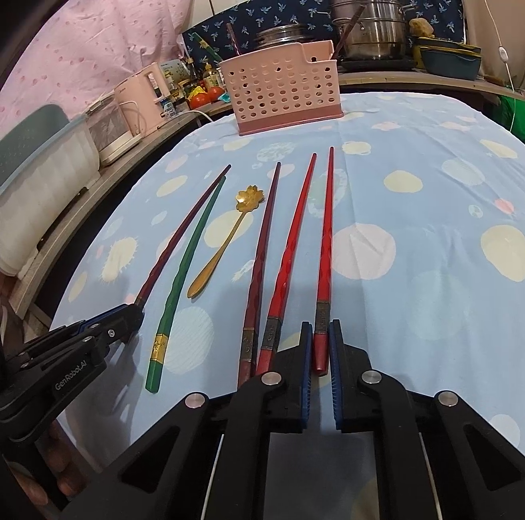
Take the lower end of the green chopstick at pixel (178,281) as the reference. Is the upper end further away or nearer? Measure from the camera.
further away
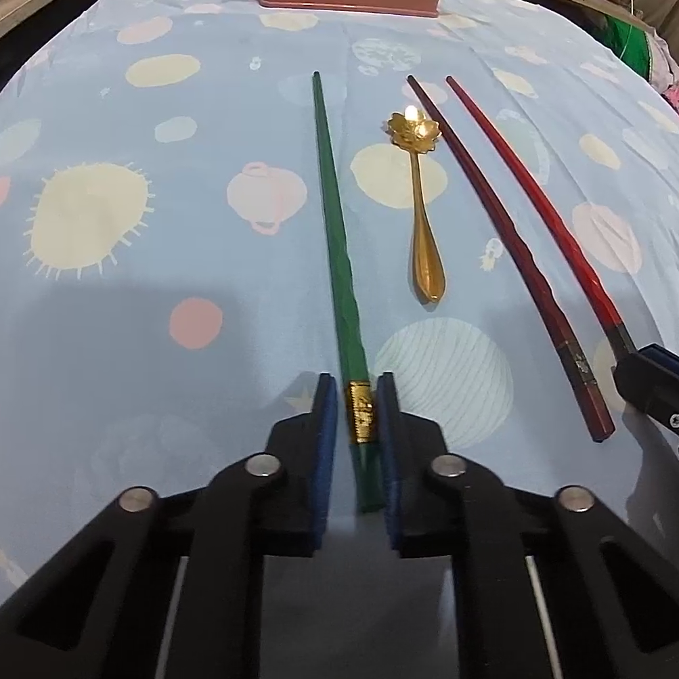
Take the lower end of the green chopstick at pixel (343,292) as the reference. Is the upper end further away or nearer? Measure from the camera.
further away
